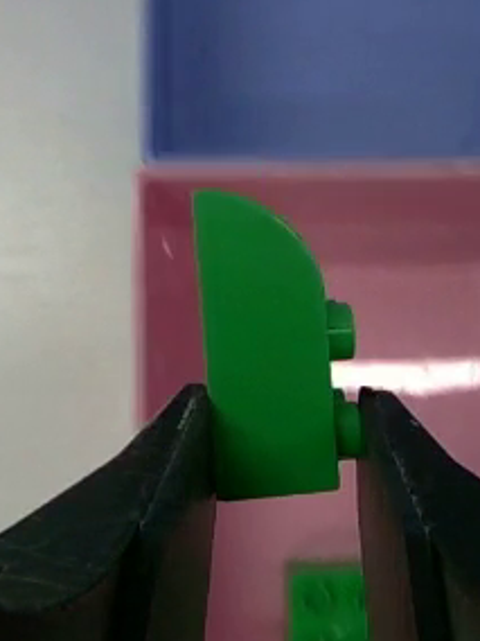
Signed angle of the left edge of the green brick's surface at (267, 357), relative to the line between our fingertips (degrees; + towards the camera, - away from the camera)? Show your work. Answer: Normal (right, down, forward): x=0.01, y=0.02, z=-1.00
Line between the fingertips: x=1.00, y=-0.01, z=-0.07
Result: 5
